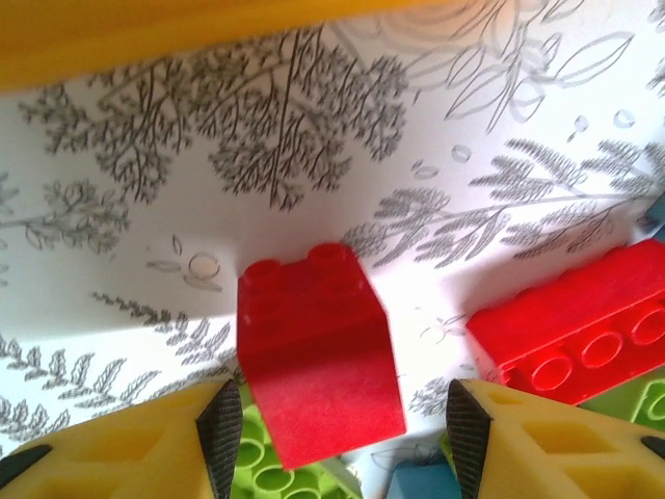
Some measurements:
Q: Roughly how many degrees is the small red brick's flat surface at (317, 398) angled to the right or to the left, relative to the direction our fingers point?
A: Right by 9 degrees
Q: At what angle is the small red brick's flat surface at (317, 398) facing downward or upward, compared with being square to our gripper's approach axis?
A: 0 degrees
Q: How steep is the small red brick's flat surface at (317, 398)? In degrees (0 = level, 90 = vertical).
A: 3 degrees
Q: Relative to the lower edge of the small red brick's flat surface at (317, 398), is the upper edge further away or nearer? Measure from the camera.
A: Nearer
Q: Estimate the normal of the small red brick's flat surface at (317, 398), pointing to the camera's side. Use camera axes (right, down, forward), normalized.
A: [0.15, 0.42, -0.89]
